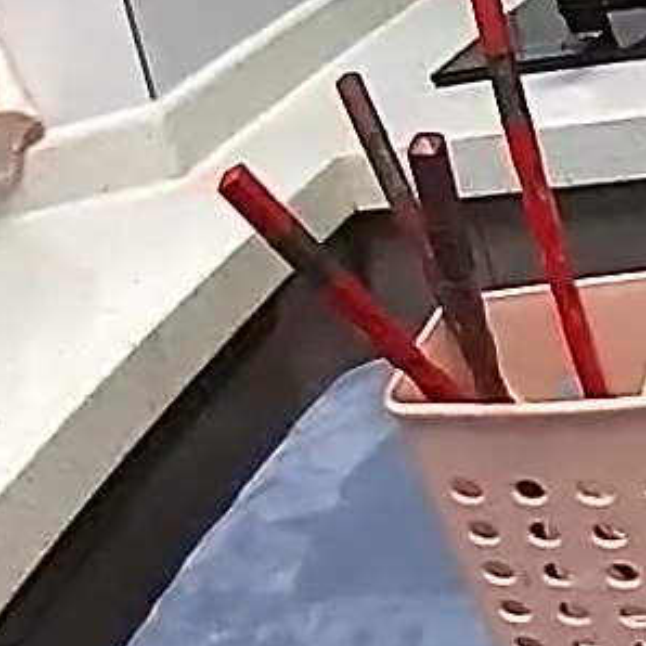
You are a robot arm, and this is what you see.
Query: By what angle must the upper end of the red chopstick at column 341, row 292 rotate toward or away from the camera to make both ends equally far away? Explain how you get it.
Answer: Ends: upper column 224, row 172; lower column 461, row 410
Axis, lower to upper (right, down, forward): (-0.66, -0.61, -0.45)
Result: Turn it 27° away from the camera
